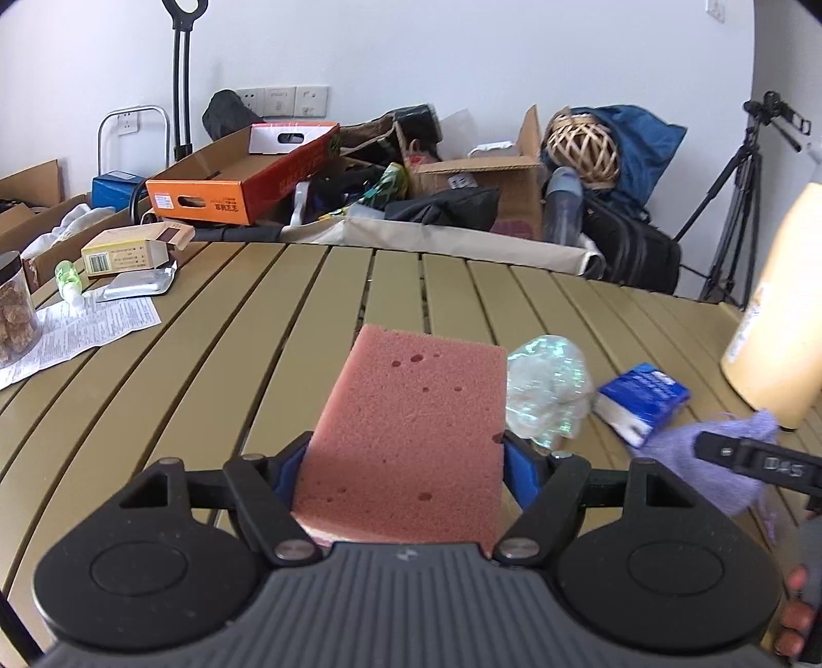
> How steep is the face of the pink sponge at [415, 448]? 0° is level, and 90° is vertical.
9°
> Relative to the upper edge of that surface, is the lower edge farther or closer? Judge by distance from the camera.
closer
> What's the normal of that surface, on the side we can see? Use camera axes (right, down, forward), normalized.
x=0.04, y=-0.75, z=-0.66
